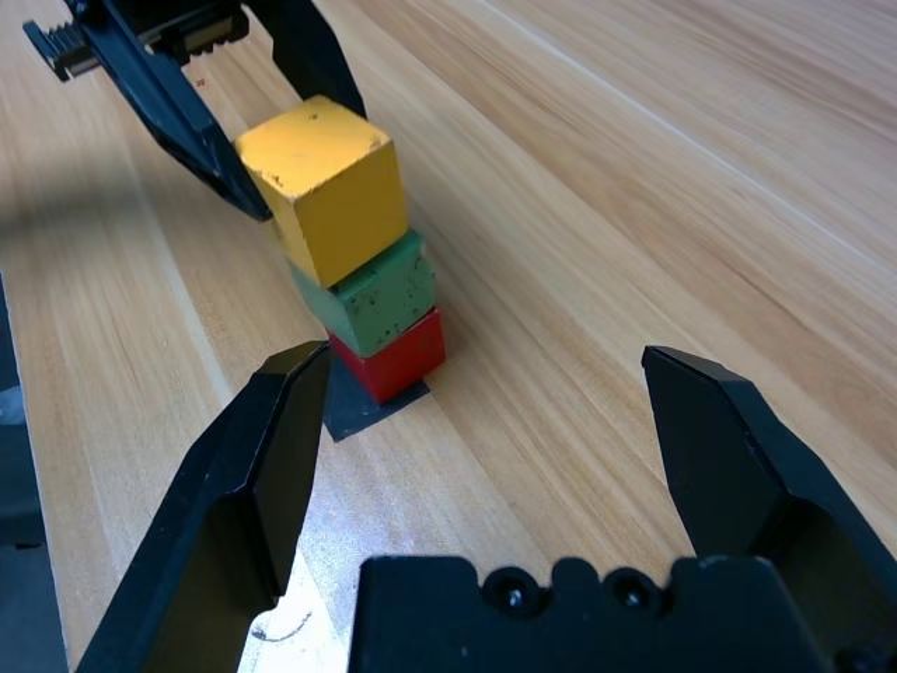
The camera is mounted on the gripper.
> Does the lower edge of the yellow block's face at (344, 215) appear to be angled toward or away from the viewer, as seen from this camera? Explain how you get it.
Normal (right, down, forward): (0.66, 0.53, -0.53)
Result: away
